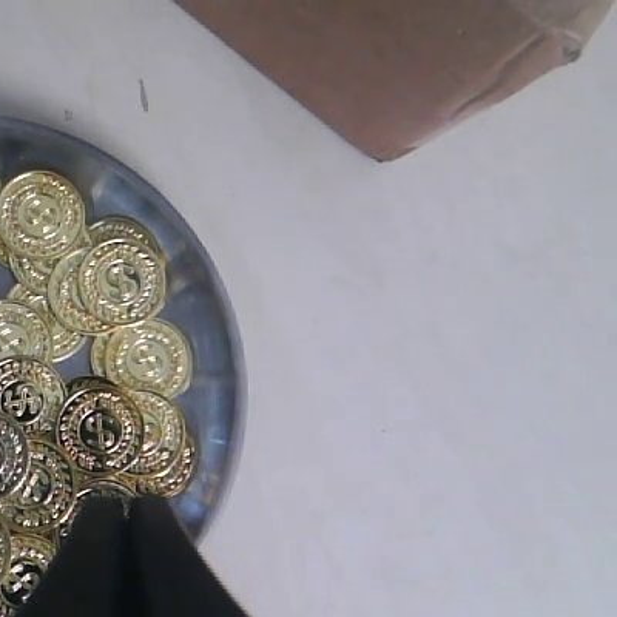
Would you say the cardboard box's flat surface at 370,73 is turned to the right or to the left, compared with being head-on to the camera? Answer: Left.
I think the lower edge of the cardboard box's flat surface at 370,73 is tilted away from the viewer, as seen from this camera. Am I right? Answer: Yes.
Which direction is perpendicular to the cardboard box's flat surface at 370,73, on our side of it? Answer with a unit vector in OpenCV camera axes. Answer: x=-0.52, y=0.79, z=-0.32
